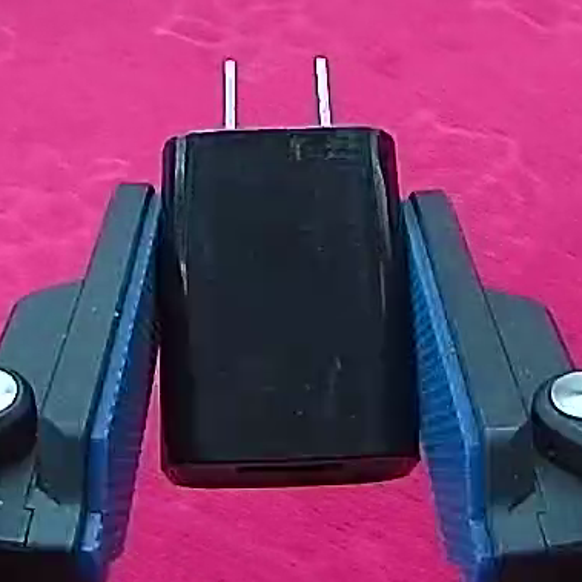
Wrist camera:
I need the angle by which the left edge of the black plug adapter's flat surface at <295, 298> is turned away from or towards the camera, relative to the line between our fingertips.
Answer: Towards the camera by 1°
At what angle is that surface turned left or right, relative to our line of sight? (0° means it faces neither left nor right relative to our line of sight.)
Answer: Right by 3°
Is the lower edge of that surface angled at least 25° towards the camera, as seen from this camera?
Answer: No
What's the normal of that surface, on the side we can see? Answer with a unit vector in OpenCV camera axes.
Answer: [0.04, -0.26, -0.96]
